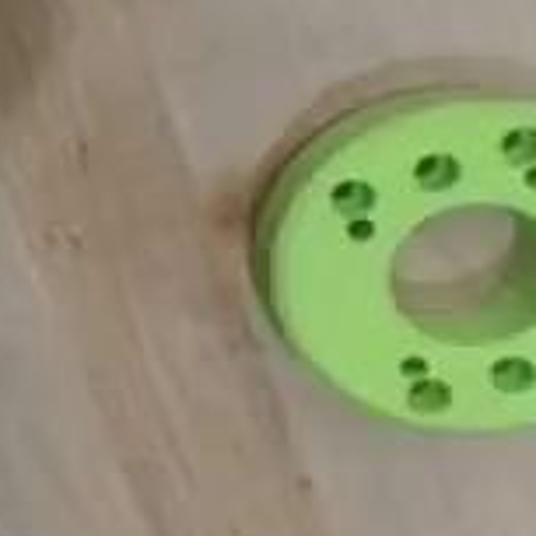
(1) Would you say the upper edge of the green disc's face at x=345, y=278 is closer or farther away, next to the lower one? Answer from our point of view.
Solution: Closer.
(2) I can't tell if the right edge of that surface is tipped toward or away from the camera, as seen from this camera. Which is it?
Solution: Away.
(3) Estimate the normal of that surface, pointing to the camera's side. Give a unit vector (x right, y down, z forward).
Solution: (0.29, 0.34, -0.90)
